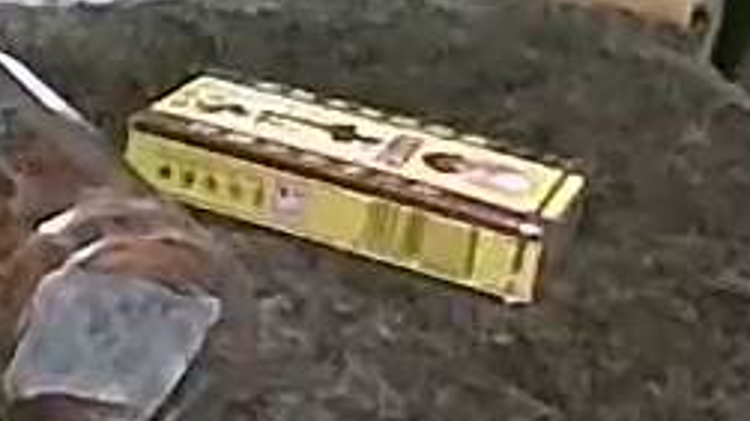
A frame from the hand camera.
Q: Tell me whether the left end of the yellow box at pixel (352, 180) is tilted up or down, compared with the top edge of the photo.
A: up
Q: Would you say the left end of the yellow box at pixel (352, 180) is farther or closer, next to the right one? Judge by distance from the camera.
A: farther
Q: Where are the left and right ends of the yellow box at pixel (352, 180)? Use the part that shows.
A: (132, 119) and (569, 243)
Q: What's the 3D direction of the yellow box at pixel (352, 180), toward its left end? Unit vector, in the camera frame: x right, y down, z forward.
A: (-0.93, -0.26, 0.26)
